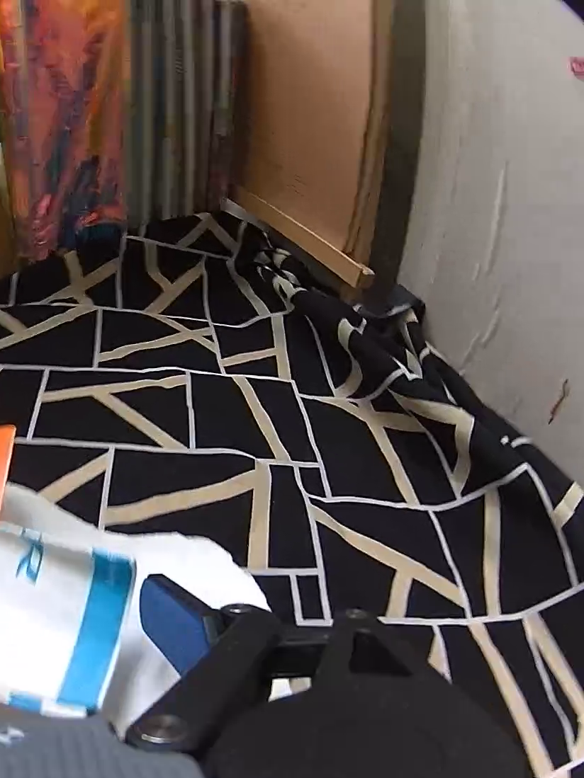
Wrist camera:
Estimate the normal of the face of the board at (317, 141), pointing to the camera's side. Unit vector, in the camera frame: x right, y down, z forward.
x=-0.78, y=0.18, z=-0.60
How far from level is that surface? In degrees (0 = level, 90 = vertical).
90°
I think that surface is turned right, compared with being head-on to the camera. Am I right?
nope
